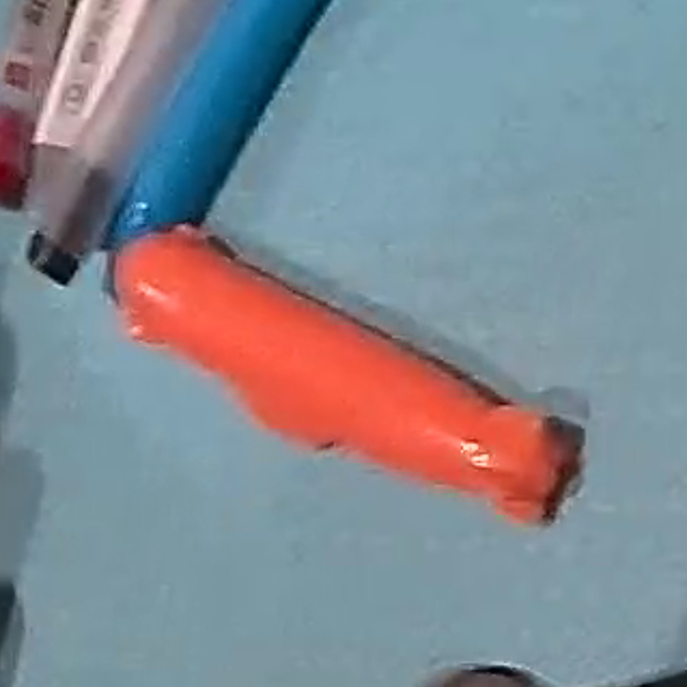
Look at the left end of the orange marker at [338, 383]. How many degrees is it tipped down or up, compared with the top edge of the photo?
27° up

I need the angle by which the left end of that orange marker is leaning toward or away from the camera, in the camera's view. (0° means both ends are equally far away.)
38° away

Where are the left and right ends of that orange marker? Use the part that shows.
[115, 259] and [572, 490]

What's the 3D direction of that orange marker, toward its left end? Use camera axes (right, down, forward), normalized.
x=-0.74, y=-0.31, z=0.60

